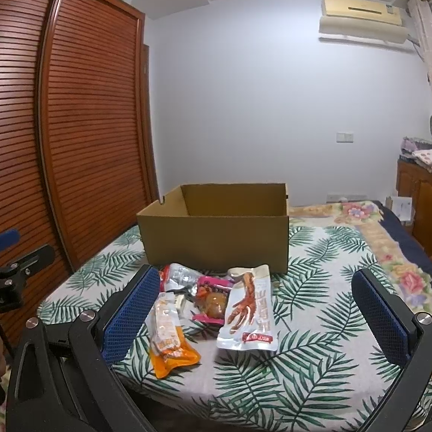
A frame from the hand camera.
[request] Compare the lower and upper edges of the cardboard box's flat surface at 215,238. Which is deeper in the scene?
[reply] lower
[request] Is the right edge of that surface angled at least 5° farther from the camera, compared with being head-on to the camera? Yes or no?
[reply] no
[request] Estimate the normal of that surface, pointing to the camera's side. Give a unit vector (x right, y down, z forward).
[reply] (-0.26, 0.41, -0.88)
